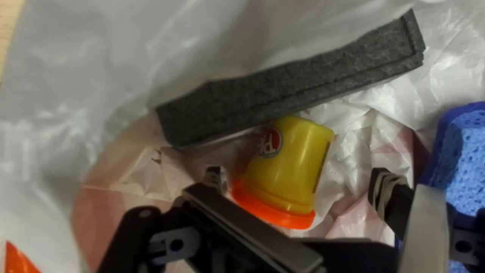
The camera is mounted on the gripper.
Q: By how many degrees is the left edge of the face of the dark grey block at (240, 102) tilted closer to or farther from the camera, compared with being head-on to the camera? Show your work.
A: Normal (right, down, forward): x=0.01, y=0.01, z=-1.00
Result: 0 deg.
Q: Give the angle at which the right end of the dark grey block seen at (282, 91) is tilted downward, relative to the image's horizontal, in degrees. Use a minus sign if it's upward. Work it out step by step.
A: Ends: right (424, 44); left (163, 129)
Result: -18
